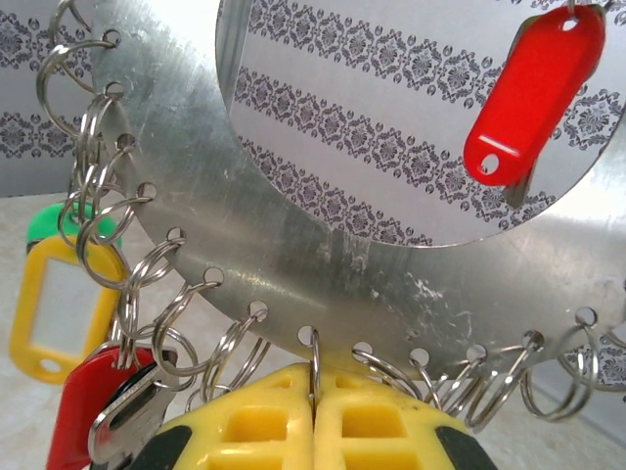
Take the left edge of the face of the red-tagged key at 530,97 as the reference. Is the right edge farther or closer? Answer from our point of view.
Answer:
Closer
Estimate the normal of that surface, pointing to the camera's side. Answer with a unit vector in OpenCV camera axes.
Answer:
(-0.67, 0.29, -0.68)
